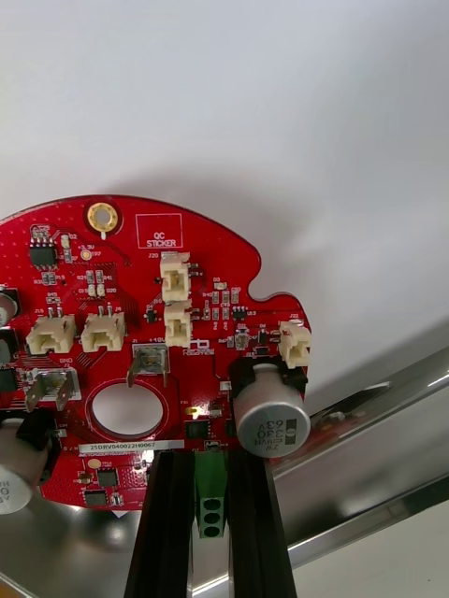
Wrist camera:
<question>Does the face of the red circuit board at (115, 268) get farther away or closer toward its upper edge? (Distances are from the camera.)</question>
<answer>Closer</answer>
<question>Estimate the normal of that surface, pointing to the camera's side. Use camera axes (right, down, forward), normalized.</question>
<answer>(0.10, 0.40, -0.91)</answer>
